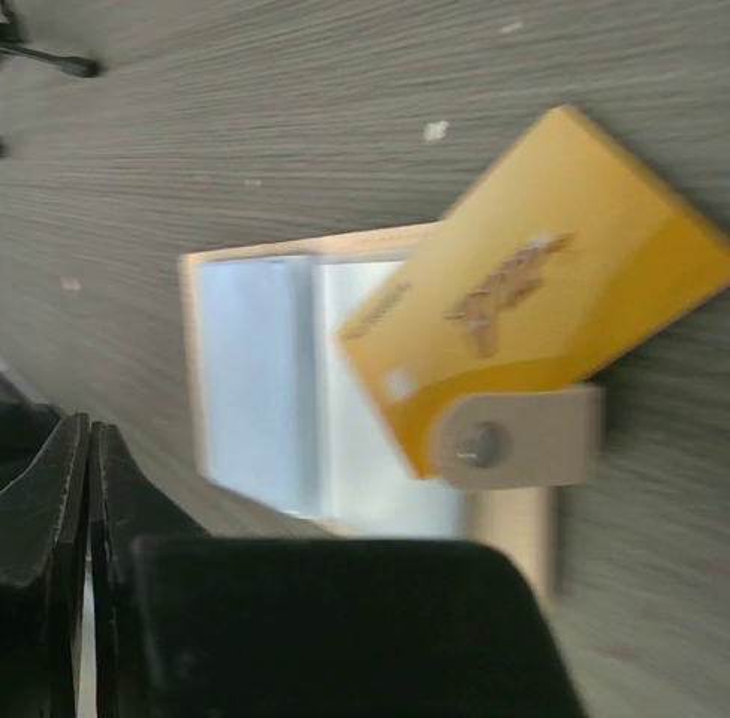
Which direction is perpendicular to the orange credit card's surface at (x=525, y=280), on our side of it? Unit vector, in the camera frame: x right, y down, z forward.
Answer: x=-0.62, y=-0.03, z=-0.78
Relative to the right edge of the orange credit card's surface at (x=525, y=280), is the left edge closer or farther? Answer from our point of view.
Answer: Farther.
